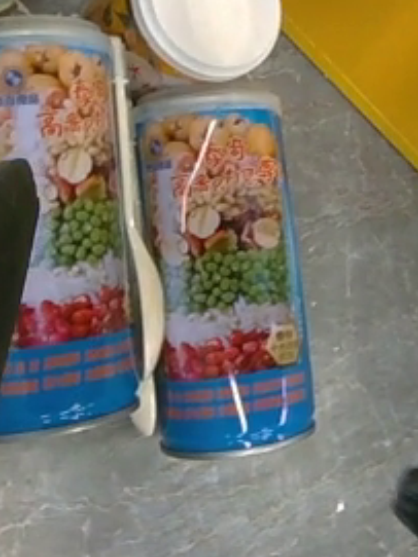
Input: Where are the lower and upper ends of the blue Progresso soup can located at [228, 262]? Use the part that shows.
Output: [238, 454] and [218, 86]
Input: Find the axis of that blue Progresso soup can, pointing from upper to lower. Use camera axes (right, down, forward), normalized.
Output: x=0.06, y=1.00, z=0.02
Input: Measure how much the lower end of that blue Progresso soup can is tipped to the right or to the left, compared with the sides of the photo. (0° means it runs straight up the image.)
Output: 3° to the right.
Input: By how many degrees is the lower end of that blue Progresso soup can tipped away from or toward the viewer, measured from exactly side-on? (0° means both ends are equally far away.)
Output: 0°.
